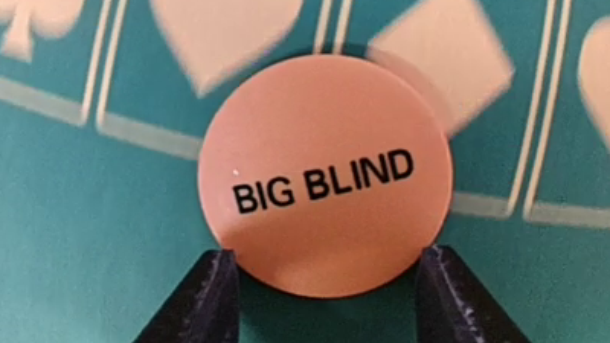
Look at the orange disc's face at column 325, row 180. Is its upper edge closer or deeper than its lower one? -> Closer.
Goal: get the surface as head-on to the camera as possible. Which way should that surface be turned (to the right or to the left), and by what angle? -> Turn it to the right by 2 degrees.
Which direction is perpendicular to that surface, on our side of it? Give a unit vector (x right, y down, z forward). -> x=-0.07, y=0.21, z=-0.98
